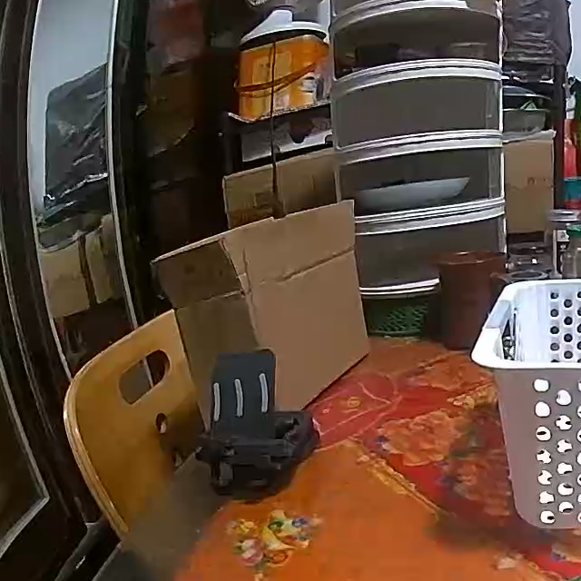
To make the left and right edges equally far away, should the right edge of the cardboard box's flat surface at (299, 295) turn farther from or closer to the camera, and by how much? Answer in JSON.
{"turn": "closer", "degrees": 54}

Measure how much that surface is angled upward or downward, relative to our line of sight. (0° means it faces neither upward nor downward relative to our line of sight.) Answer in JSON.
{"direction": "up", "degrees": 6}

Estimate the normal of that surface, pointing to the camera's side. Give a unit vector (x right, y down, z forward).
(0.80, -0.07, -0.59)

